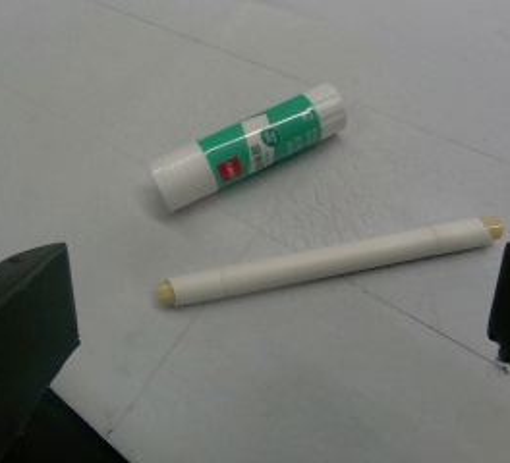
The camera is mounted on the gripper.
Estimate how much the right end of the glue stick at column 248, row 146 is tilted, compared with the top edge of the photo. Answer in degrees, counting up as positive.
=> 25
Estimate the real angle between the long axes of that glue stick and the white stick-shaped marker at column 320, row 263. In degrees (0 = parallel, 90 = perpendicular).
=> 17°
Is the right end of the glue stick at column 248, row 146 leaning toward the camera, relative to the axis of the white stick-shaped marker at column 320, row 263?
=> no
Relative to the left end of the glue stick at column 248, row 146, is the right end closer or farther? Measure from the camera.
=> farther
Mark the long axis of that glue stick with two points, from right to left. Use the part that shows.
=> column 342, row 101 and column 157, row 188
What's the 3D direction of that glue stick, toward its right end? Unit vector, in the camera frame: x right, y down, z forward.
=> [0.89, -0.44, 0.13]
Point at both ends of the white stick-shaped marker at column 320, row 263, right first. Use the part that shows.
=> column 502, row 227 and column 158, row 295
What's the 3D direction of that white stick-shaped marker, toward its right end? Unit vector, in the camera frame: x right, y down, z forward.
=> [0.98, -0.20, -0.01]
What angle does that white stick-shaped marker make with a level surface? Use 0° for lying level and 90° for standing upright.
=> 0°
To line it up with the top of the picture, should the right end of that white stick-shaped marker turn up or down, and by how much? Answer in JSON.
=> {"turn": "down", "degrees": 11}
